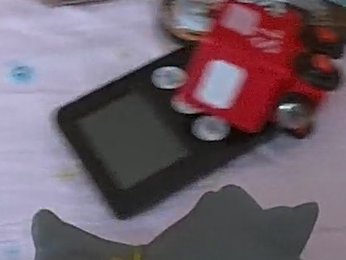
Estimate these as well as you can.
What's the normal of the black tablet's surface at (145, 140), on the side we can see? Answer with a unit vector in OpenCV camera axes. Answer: [-0.05, -0.53, -0.84]
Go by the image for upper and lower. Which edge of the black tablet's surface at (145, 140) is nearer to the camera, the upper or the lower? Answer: lower
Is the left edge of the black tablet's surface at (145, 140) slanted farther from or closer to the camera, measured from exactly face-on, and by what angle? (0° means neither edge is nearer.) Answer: farther by 6°
